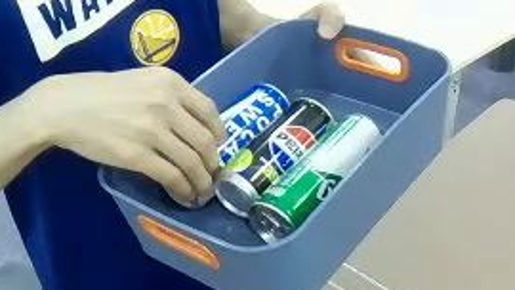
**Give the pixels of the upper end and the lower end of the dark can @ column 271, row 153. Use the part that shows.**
column 322, row 104 and column 222, row 204

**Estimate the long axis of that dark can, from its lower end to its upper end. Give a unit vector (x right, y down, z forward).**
[0.60, -0.61, 0.53]

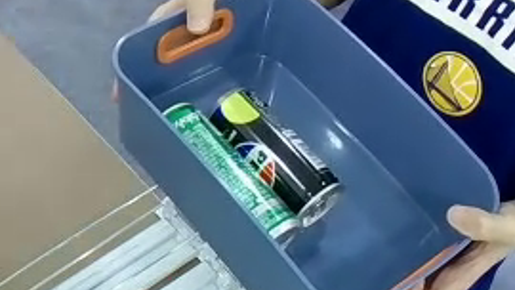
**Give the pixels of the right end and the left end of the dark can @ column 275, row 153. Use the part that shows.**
column 330, row 208 and column 219, row 101

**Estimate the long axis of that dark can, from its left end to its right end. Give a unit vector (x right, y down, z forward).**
[0.70, 0.67, -0.27]

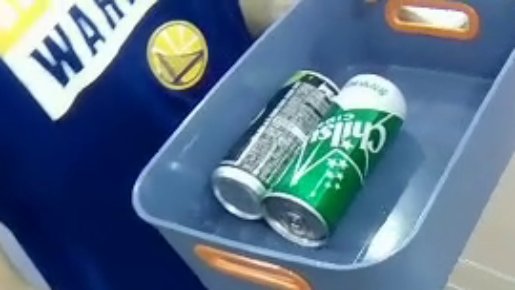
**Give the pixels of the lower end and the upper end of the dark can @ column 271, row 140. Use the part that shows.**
column 222, row 206 and column 323, row 75

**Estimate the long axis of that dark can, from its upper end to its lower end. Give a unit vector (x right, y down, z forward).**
[-0.52, 0.70, -0.50]

